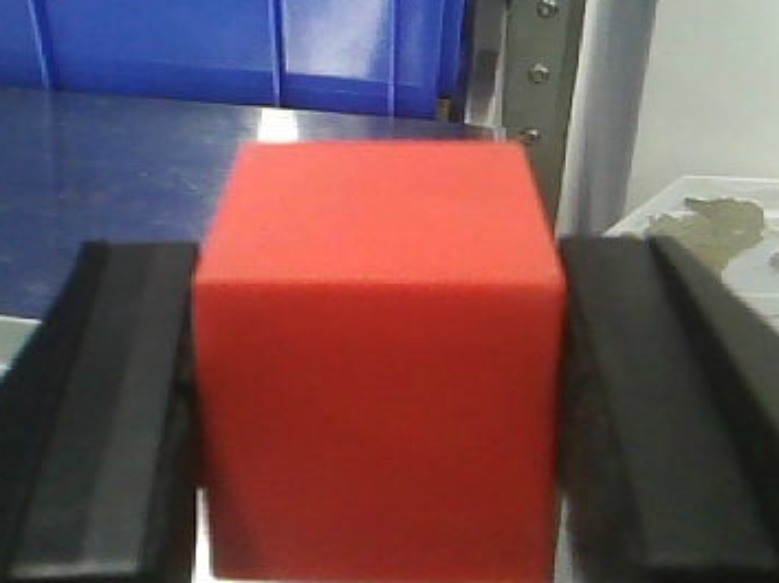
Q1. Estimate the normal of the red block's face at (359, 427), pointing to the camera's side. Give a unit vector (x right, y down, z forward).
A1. [0.03, 0.58, -0.81]

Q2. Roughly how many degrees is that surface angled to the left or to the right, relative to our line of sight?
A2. 0°

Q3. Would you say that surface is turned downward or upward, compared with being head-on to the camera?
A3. Down

